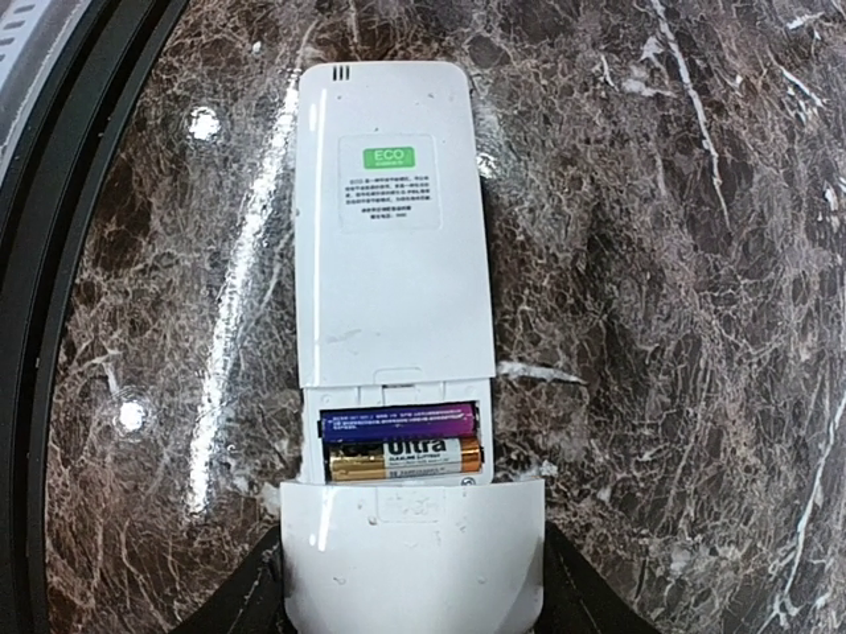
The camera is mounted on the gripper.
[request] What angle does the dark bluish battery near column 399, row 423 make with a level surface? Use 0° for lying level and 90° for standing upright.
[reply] 0 degrees.
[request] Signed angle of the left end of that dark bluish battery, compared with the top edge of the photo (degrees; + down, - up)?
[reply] 3
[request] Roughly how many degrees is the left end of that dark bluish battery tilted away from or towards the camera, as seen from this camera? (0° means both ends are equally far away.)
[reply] 3 degrees towards.
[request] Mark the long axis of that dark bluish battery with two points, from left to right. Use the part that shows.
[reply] column 322, row 426 and column 477, row 418
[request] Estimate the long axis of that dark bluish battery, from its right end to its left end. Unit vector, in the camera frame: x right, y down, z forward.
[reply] (-0.99, 0.03, -0.11)
